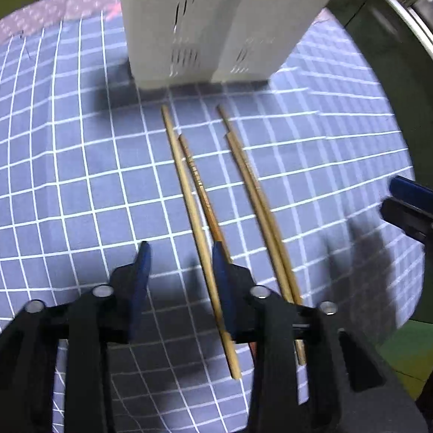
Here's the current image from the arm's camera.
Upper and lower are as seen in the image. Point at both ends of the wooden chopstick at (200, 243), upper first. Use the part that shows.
(163, 105) and (235, 380)
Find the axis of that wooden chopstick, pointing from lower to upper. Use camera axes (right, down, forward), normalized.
x=-0.26, y=-0.96, z=0.00
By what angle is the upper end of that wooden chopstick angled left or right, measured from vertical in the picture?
Left by 15 deg.
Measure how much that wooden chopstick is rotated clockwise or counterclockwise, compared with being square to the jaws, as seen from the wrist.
Counterclockwise by 16 deg.
